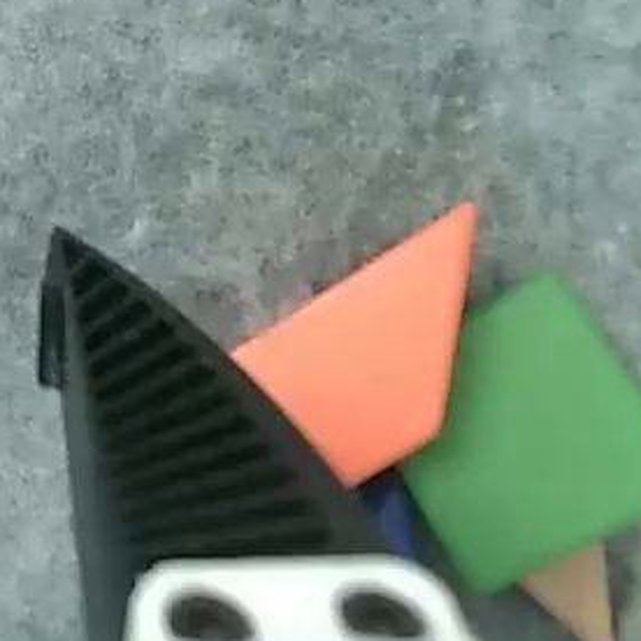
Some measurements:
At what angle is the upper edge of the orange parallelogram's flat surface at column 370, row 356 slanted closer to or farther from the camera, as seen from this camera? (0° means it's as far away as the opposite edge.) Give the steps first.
Normal (right, down, forward): (-0.13, -0.12, -0.98)
Result: Farther by 5°.

